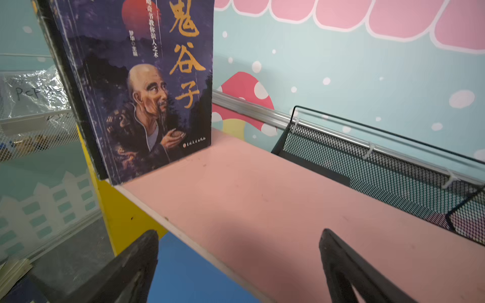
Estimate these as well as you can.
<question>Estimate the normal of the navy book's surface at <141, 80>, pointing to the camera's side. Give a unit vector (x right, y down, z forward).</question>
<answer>x=0.73, y=0.31, z=-0.61</answer>
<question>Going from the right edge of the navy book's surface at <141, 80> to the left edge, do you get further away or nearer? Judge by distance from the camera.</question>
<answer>Nearer.</answer>
